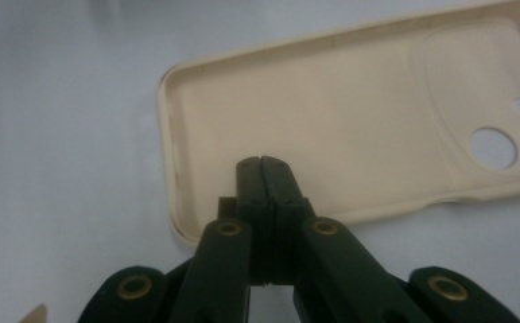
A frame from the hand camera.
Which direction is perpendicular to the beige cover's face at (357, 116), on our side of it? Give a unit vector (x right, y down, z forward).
[-0.02, -0.29, -0.96]
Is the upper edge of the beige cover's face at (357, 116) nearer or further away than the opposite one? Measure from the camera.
Further away
